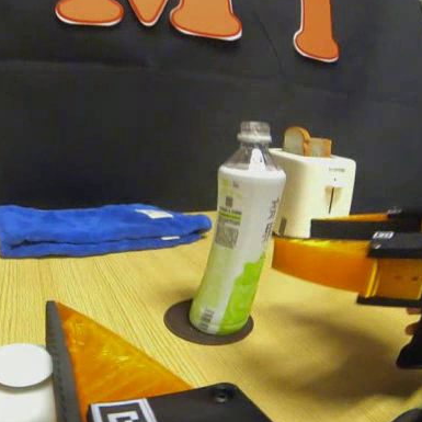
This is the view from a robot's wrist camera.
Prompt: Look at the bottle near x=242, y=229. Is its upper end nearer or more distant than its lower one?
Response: Nearer.

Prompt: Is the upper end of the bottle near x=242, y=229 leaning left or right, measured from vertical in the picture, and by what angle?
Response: Right by 11 deg.

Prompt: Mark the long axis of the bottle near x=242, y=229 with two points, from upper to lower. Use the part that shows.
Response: x=255, y=121 and x=212, y=334

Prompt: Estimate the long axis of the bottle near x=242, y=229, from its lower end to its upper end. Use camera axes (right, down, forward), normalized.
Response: [0.12, -0.96, -0.25]

